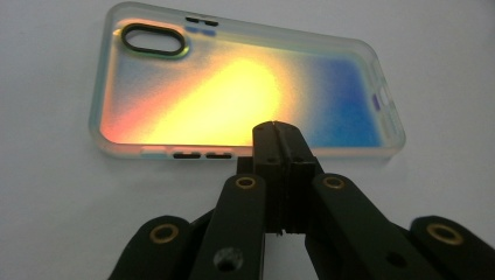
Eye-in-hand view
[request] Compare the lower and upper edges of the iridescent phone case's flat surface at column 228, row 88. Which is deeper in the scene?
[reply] upper
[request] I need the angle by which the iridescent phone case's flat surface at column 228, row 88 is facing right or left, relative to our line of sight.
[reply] 13 deg right
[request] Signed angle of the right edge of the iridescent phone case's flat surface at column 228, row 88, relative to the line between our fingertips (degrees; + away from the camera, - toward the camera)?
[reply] 15
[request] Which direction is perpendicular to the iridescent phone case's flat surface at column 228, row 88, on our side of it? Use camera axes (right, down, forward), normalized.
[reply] (0.26, -0.34, -0.90)
